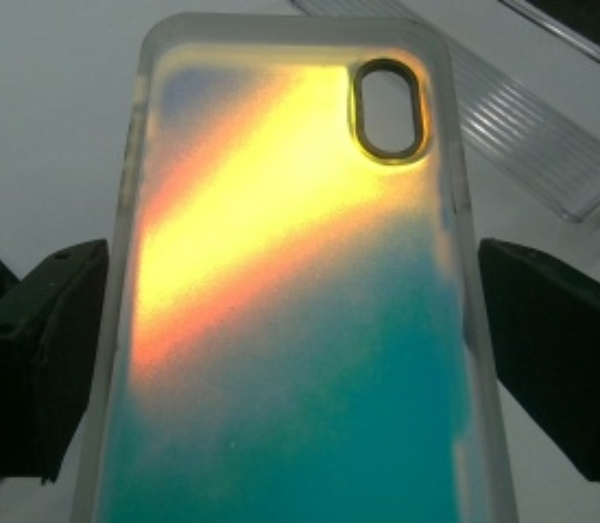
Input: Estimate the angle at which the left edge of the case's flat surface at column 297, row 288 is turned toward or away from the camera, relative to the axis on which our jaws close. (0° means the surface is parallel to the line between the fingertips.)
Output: 3° away
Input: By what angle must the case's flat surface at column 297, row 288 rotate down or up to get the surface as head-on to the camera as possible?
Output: turn it 15° down
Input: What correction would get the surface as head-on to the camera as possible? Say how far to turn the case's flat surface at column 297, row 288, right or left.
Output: turn it 3° left
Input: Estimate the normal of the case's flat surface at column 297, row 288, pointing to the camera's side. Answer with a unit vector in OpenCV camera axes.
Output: x=0.06, y=-0.32, z=-0.95
